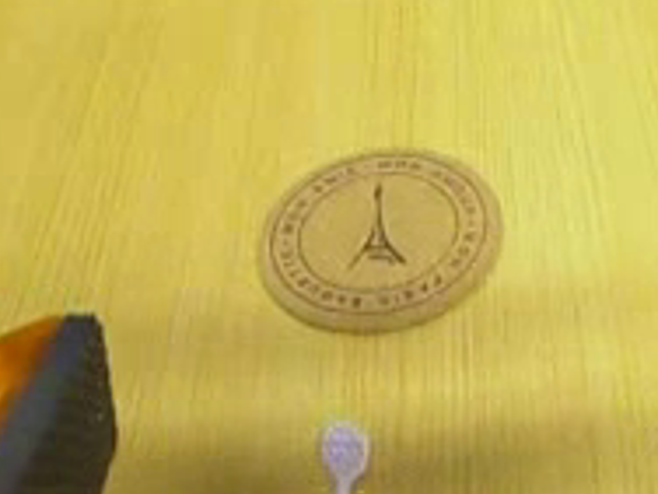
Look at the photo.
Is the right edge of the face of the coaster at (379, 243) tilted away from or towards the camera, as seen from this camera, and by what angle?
Towards by 14°
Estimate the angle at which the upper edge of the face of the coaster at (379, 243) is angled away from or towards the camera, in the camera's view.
Away by 33°
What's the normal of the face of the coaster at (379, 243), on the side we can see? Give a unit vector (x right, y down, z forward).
(-0.23, -0.53, -0.81)
